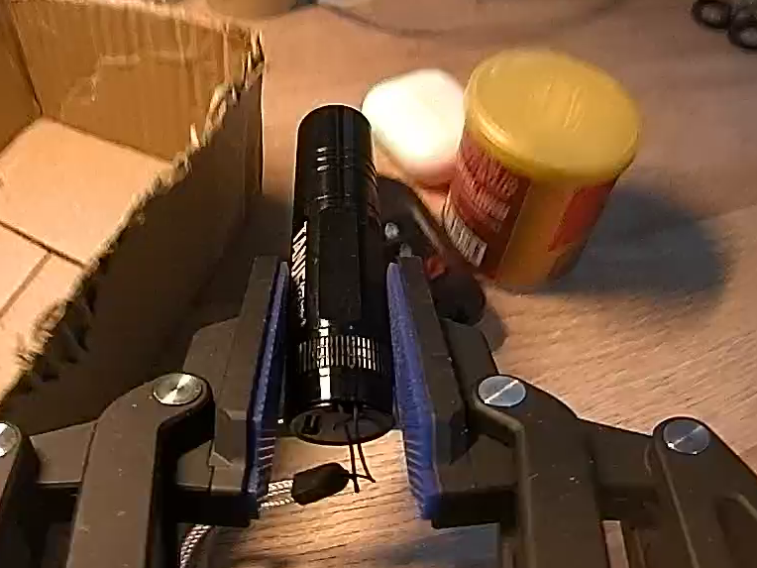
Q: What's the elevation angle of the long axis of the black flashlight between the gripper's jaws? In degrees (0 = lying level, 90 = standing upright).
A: 5°
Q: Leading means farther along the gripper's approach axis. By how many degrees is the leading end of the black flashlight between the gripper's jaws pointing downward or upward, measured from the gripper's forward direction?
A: Upward by 21°
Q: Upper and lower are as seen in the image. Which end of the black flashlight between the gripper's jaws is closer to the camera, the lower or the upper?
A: The lower end
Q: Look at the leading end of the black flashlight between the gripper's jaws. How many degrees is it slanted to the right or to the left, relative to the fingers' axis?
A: To the right by 1°
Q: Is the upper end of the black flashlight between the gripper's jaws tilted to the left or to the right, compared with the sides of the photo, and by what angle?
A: 0°
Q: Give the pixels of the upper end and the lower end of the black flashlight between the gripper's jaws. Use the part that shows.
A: (341, 105) and (339, 444)
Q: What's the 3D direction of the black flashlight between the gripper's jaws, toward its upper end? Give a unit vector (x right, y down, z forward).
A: [-0.04, -0.79, 0.62]
